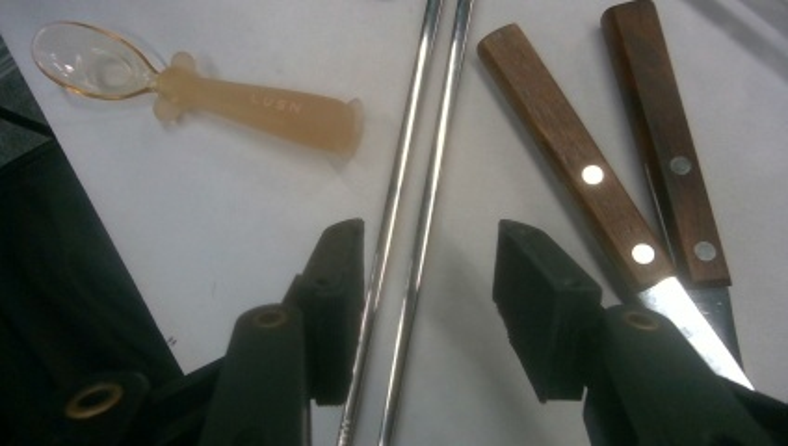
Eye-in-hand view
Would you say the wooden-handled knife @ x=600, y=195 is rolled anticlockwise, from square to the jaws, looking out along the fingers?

yes

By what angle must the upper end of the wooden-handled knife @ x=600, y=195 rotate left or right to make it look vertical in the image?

turn it 34° right

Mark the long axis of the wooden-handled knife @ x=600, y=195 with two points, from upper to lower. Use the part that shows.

x=491, y=32 and x=731, y=393

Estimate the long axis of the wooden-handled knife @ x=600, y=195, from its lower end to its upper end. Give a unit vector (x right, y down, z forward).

(-0.45, -0.86, 0.23)

